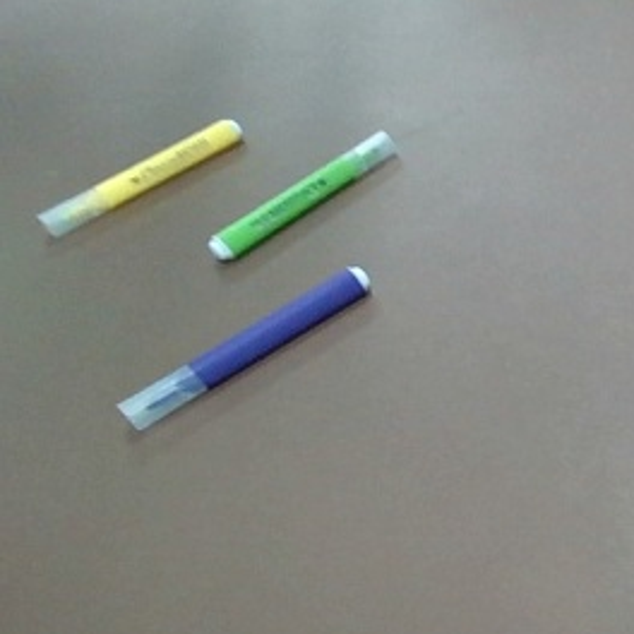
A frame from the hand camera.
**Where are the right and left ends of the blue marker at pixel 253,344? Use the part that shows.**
366,275 and 128,419

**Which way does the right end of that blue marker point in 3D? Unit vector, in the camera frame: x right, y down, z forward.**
[0.81, -0.56, 0.17]

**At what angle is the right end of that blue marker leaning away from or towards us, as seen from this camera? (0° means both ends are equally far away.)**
6 degrees away from us

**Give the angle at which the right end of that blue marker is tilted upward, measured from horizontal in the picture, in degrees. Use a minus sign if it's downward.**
31

